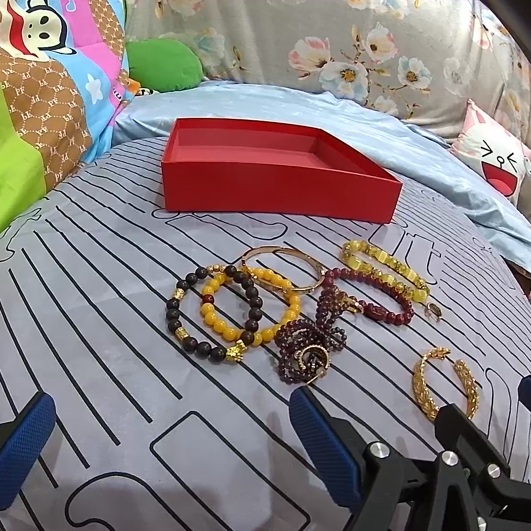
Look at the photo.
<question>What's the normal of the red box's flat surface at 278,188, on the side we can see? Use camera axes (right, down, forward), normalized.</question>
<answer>(0.17, 0.65, -0.74)</answer>
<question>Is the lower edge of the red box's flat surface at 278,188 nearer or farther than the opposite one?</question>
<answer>Farther</answer>
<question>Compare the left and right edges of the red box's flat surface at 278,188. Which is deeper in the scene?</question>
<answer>The right edge</answer>
